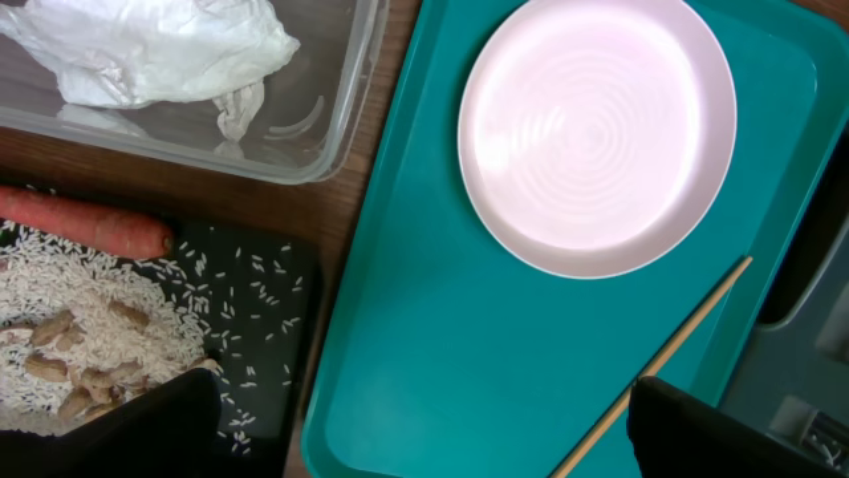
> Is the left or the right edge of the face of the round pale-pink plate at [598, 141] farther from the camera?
Right
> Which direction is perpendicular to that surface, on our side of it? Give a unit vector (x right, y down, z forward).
[0.13, 0.21, -0.97]
